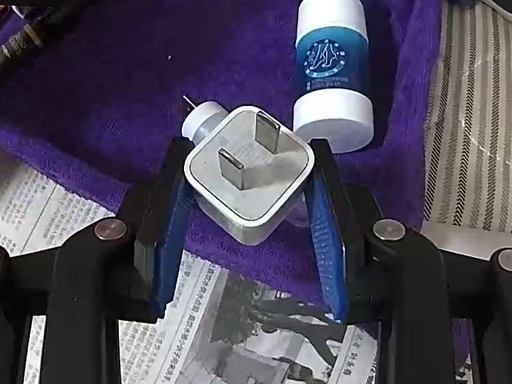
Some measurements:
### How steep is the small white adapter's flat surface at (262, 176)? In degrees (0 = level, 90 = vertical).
11 deg

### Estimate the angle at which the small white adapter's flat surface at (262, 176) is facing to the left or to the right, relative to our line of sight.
5 deg right

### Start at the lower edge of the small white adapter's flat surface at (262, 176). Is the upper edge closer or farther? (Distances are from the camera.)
farther

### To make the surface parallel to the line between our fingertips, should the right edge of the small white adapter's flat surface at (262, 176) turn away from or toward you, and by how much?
turn it 3 deg toward me

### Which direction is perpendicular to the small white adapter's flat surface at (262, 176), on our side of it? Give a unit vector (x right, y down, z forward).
(0.07, -0.22, -0.97)

